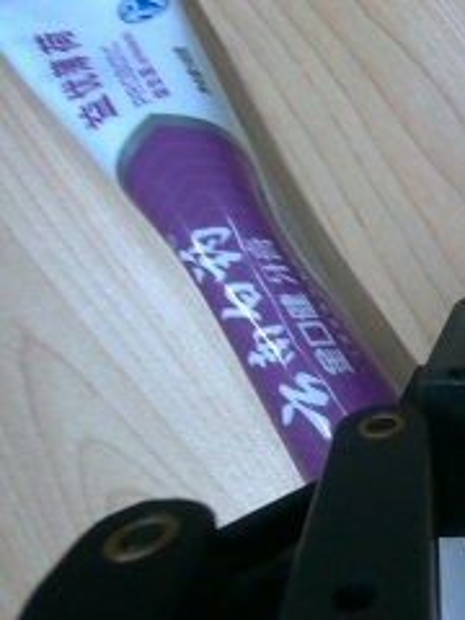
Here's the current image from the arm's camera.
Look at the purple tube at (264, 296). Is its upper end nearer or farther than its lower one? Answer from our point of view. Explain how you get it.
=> Ends: upper (154, 116); lower (358, 451)
Axis, lower to upper (right, down, forward): (-0.42, -0.81, 0.40)
Result: Farther
